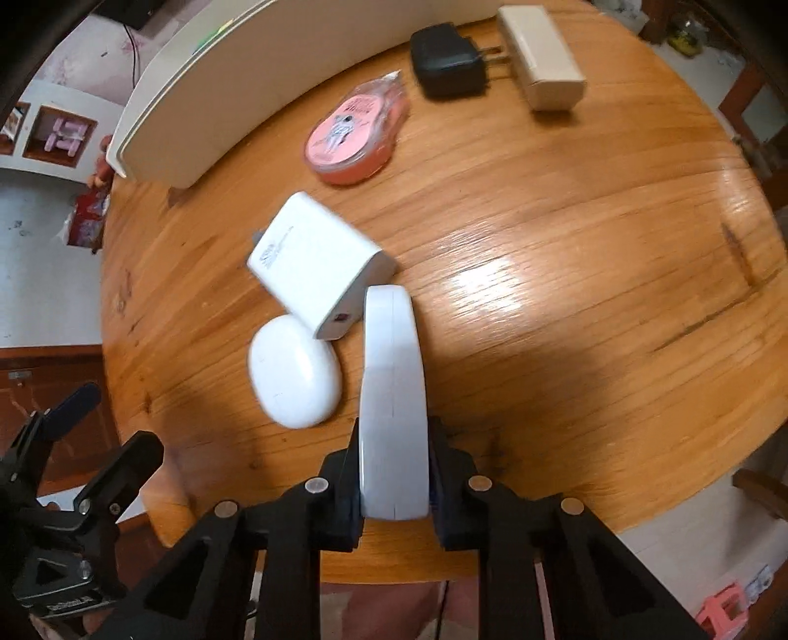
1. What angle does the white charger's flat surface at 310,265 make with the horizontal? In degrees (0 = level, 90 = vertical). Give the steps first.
Normal (right, down, forward): (-0.32, -0.06, -0.95)
Up: (-0.32, -0.06, -0.95)
Result: 0°
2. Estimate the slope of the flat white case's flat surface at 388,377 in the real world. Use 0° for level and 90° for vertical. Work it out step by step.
Normal (right, down, forward): (-0.02, -0.58, -0.81)
Up: (-0.32, -0.06, -0.95)
Result: 36°
